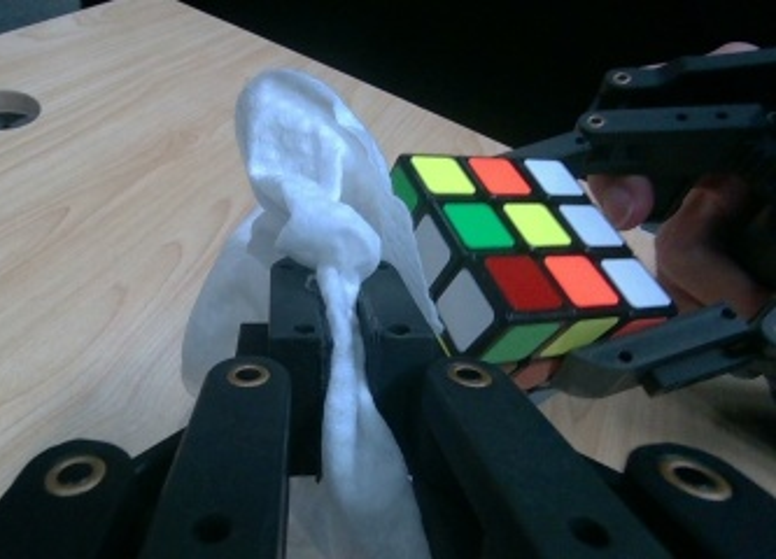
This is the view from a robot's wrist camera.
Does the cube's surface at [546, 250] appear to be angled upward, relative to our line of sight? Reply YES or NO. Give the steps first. Normal (right, down, forward): (0.36, -0.62, -0.69)
Result: YES
